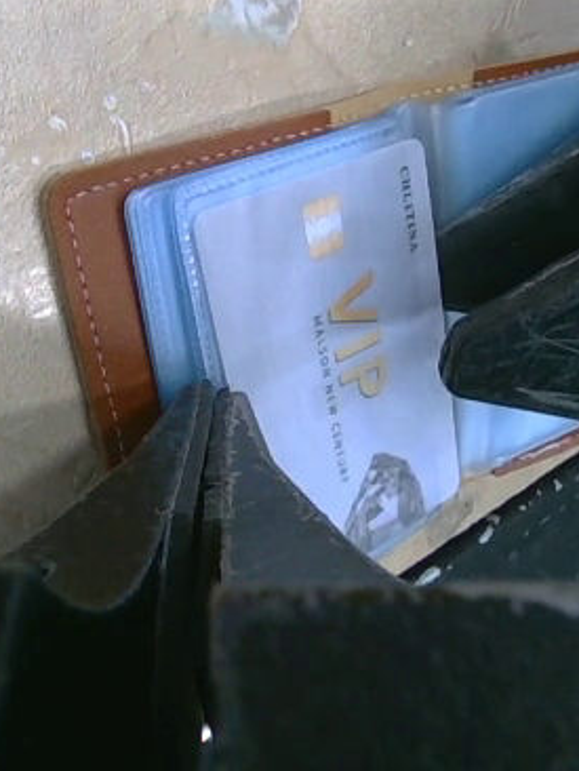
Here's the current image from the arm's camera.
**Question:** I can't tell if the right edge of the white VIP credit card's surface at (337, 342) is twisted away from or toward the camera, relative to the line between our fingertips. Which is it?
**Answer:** Away

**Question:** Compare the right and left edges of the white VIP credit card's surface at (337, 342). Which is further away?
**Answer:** Right

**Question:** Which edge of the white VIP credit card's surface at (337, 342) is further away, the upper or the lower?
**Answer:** Lower

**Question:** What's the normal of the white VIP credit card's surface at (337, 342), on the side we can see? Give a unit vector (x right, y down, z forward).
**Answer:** [0.56, 0.28, -0.78]

